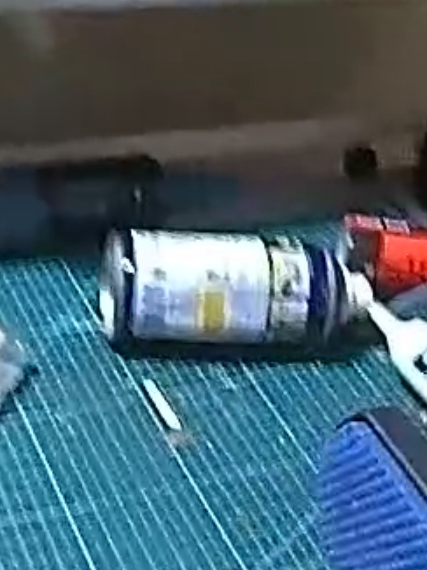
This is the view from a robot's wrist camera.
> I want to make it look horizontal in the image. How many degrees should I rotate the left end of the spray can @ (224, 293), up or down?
turn it down by 5°
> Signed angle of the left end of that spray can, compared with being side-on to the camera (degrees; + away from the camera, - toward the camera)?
-12
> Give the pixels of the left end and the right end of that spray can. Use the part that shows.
(99, 282) and (348, 302)
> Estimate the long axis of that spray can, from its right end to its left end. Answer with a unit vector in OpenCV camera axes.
(-0.98, -0.09, -0.19)
